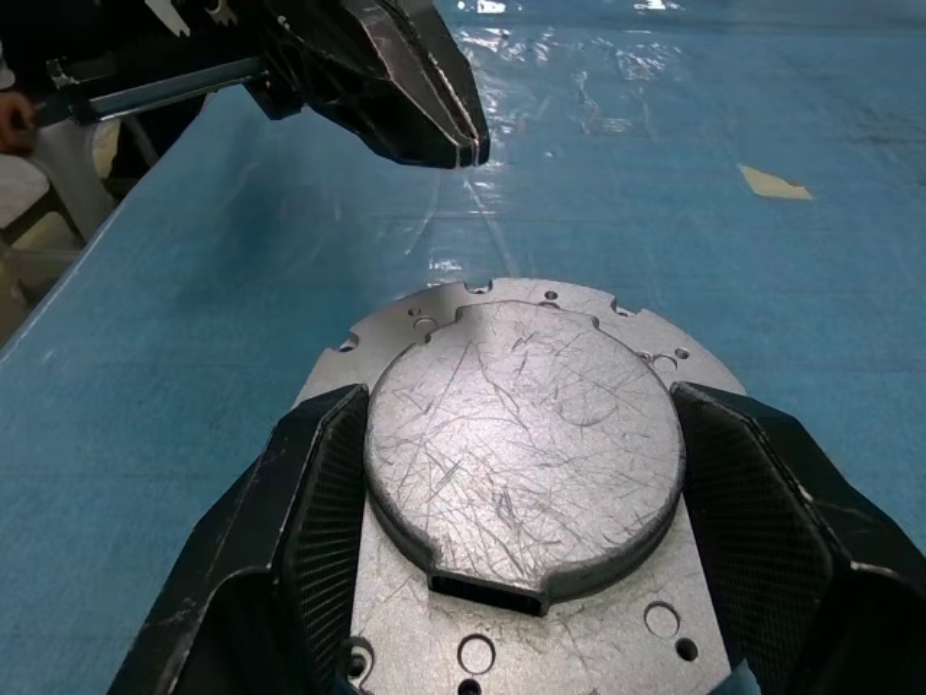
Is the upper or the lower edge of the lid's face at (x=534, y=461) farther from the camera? Upper
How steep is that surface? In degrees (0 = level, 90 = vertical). 2 degrees
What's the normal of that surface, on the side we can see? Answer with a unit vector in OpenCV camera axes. x=0.02, y=-0.68, z=-0.73
